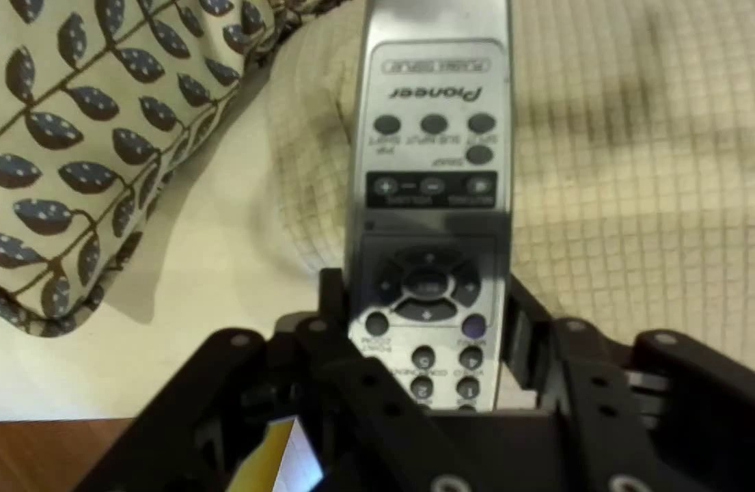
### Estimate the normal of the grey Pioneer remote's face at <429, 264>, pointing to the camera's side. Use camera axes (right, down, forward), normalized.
[0.02, 0.10, -0.99]

